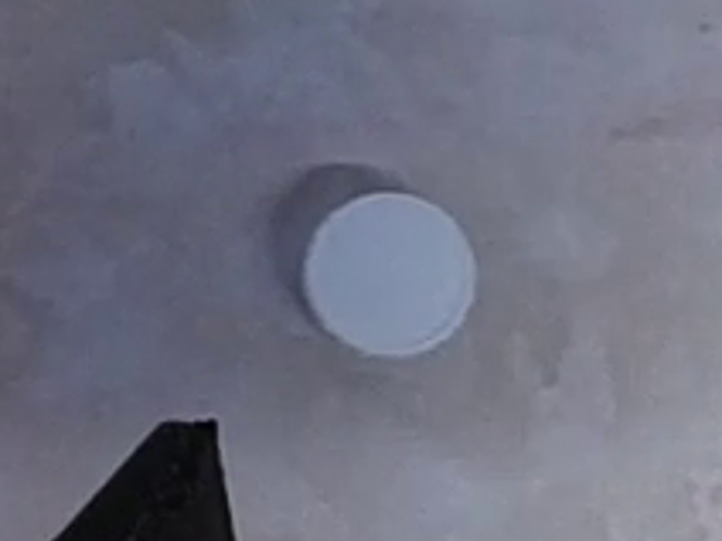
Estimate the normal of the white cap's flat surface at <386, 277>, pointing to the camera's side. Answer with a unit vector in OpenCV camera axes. (0.06, -0.11, -0.99)
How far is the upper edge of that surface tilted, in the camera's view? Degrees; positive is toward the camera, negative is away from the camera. -6
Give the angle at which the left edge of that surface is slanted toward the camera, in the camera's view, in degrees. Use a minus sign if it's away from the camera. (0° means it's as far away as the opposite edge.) 4
